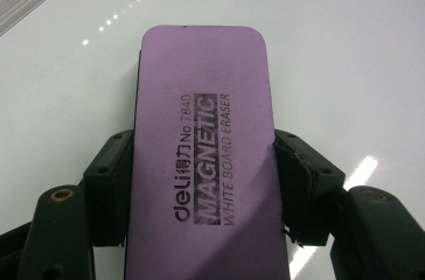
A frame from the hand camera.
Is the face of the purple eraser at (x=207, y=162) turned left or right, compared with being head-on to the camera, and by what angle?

Right by 7°.

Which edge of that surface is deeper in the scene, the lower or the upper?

Upper.

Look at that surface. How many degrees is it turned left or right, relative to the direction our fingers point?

Right by 1°.

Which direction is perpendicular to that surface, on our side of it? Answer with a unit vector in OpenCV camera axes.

x=0.14, y=-0.30, z=-0.94

